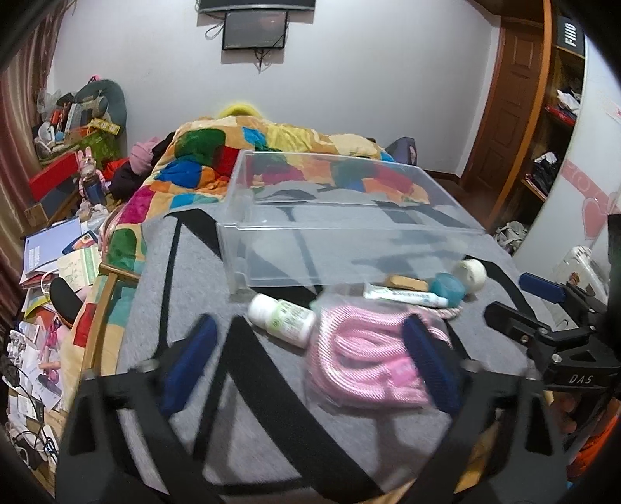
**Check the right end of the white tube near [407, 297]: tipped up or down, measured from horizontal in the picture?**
down

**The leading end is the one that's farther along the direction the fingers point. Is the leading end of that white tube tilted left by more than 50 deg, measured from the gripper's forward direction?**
yes

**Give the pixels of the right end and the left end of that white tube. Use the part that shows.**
[450, 303] and [363, 290]

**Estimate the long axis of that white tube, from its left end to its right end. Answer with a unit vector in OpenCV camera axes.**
(0.96, 0.15, -0.22)

